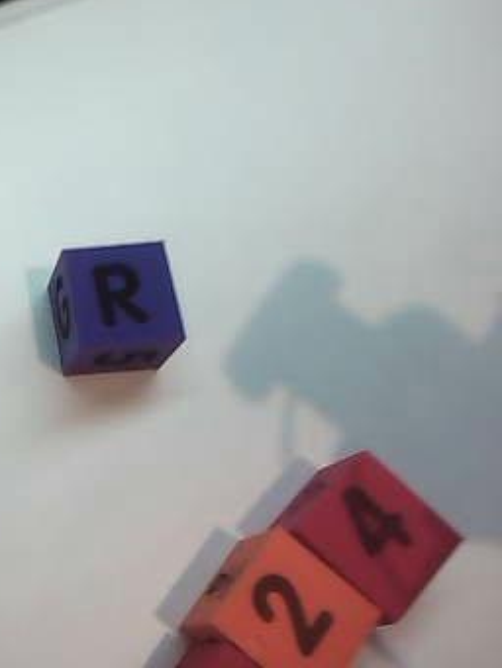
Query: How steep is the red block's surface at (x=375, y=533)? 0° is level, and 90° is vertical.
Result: 1 deg
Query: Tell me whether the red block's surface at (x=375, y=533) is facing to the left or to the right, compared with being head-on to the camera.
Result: To the right
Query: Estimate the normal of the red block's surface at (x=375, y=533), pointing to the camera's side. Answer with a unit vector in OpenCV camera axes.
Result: (0.33, -0.30, -0.89)
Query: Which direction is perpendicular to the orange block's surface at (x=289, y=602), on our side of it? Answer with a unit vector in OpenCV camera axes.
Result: (0.33, -0.29, -0.90)
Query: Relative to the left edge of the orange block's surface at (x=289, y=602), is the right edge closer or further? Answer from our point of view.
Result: Further
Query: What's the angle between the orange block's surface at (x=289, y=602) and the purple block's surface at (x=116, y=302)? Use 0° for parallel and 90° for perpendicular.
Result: 1 deg
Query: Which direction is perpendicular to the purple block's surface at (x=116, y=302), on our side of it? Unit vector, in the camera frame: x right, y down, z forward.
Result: (0.32, -0.28, -0.90)
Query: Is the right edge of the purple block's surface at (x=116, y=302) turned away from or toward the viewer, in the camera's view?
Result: Away from the viewer
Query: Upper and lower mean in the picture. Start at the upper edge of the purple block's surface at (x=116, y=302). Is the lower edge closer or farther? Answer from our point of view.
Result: Closer
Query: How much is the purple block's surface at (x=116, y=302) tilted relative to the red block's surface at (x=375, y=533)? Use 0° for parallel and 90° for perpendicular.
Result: 1 deg
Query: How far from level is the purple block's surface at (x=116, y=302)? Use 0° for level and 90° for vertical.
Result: 1 deg
